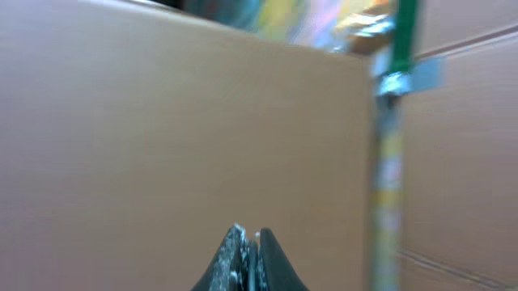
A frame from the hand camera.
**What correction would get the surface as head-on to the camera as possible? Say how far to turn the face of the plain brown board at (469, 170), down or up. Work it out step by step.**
Normal (right, down, forward): (-0.85, 0.03, -0.53)
Result: turn it up by 6 degrees

